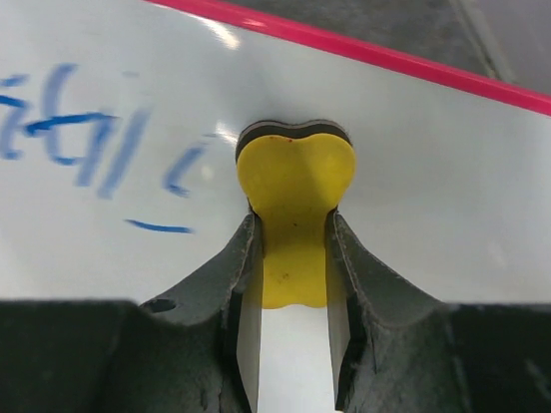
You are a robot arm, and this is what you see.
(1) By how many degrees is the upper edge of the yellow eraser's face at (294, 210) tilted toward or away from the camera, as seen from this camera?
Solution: toward the camera by 19°
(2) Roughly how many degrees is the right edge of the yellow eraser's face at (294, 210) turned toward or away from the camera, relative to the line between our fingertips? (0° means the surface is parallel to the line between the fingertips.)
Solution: away from the camera by 2°
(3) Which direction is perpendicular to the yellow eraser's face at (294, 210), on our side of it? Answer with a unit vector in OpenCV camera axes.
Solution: (-0.03, 0.32, -0.95)
